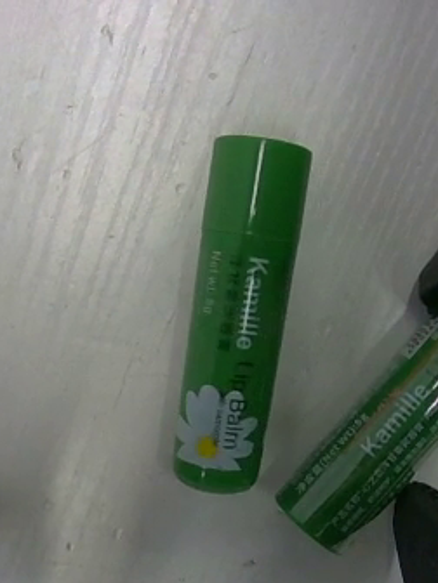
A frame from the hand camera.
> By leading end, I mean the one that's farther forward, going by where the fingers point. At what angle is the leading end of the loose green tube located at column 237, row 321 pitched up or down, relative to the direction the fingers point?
52° up.
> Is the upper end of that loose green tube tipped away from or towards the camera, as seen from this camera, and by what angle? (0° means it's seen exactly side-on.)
4° towards.
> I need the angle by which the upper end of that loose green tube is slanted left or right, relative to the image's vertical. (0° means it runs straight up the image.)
9° right.
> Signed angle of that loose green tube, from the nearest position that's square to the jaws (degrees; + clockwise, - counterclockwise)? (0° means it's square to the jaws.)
11
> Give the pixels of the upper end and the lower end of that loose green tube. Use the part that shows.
column 265, row 137 and column 210, row 492
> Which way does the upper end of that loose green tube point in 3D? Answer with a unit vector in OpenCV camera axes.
[0.15, -0.99, -0.02]
